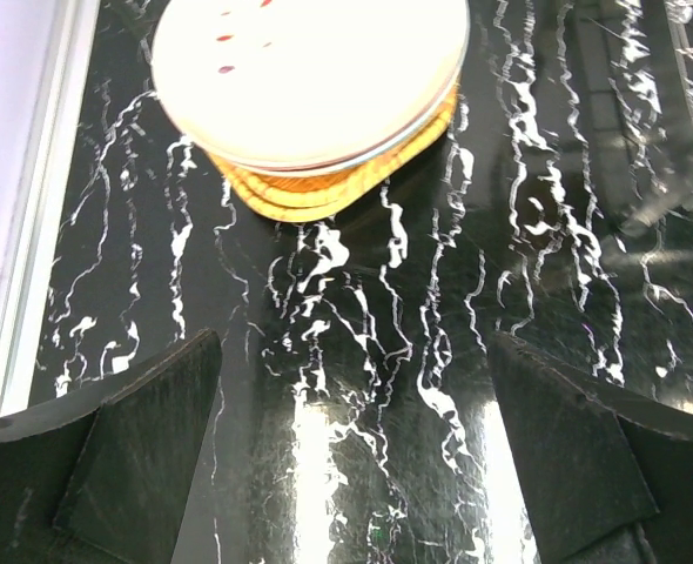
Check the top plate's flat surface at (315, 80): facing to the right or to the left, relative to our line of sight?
left
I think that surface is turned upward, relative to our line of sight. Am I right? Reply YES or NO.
YES
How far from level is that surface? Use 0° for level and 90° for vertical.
5°
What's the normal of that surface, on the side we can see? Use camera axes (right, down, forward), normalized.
[-0.19, -0.29, -0.94]
